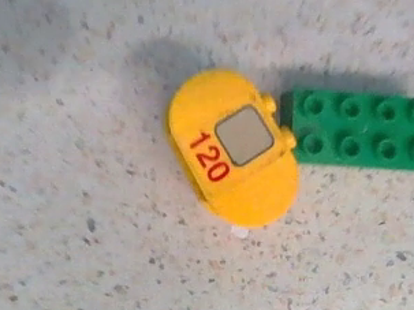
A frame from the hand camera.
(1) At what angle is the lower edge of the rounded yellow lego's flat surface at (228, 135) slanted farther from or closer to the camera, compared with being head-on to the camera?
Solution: 3° closer to the camera
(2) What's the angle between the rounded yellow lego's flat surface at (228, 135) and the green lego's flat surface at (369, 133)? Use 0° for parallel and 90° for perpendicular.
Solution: 3°
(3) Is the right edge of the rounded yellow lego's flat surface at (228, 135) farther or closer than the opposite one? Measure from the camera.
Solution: farther
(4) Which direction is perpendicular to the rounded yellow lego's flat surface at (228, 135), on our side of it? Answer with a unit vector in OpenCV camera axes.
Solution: [0.14, -0.02, -0.99]
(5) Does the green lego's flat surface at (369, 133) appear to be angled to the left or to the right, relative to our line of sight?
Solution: to the right
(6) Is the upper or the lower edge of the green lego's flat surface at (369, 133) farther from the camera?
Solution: the upper edge
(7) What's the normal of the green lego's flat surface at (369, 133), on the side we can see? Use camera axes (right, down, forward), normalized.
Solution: [0.15, -0.08, -0.99]
